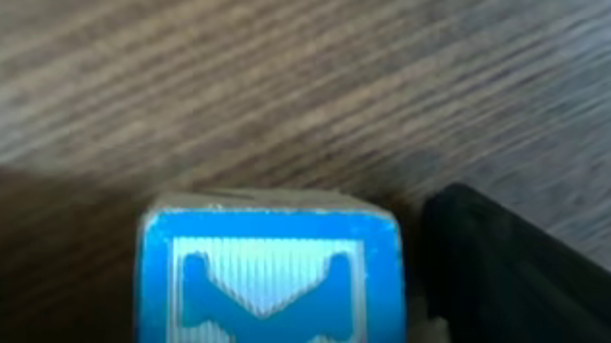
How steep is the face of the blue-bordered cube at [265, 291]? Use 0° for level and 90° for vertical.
3°

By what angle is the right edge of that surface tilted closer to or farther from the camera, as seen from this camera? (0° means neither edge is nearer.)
5° farther

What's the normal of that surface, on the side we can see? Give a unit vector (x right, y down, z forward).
x=0.15, y=-0.02, z=-0.99

